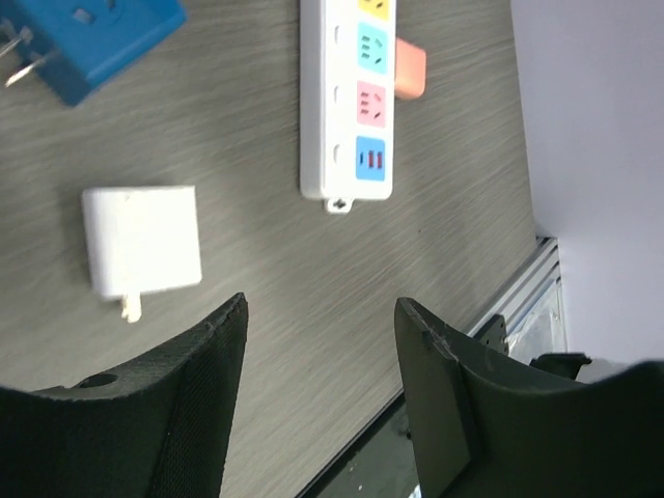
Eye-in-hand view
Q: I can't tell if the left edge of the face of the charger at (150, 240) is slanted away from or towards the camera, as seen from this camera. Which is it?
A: Towards the camera
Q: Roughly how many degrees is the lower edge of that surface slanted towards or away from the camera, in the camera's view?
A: 4° away from the camera
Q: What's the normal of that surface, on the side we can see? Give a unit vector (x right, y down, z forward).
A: x=0.66, y=0.09, z=-0.75
